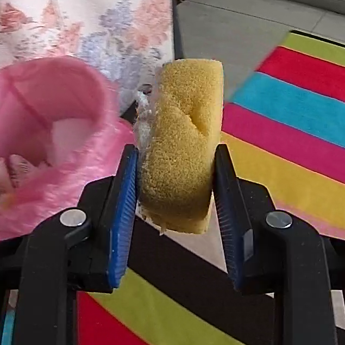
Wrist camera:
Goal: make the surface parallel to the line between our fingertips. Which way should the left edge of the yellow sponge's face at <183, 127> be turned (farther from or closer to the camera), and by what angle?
turn it 3 degrees closer to the camera

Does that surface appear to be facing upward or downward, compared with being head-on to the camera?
up

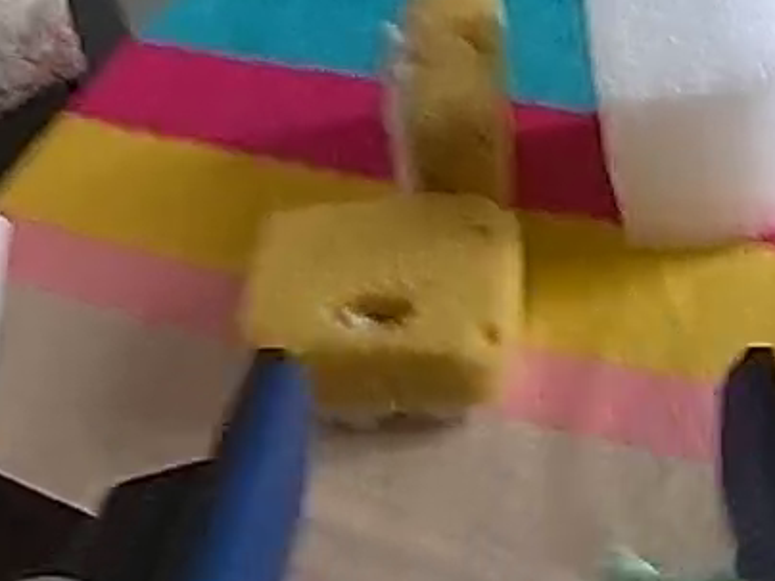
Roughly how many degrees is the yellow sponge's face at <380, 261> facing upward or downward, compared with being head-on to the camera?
42 degrees up

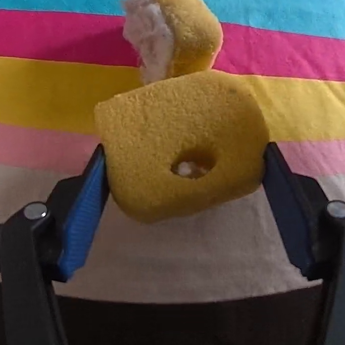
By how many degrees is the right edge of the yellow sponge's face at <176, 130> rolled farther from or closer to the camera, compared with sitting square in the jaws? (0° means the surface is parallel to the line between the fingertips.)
4 degrees farther

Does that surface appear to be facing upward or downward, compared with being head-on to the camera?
up

